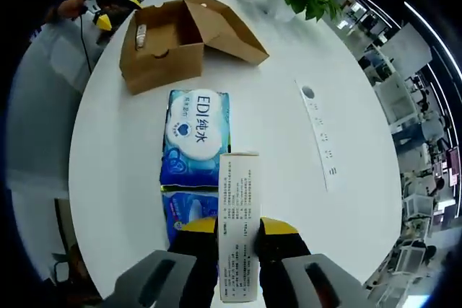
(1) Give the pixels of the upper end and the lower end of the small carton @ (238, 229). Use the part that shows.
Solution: (240, 152) and (237, 302)
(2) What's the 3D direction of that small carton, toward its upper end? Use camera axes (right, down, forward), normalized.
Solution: [0.03, -0.96, 0.27]
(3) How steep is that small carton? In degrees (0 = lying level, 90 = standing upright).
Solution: 1 degree
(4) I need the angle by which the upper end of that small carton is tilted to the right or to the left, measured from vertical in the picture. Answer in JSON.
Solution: {"direction": "right", "degrees": 1}
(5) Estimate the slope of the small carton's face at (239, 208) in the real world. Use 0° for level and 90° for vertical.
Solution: 12 degrees
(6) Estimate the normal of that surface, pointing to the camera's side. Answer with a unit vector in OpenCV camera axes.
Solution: [-0.02, -0.29, -0.96]
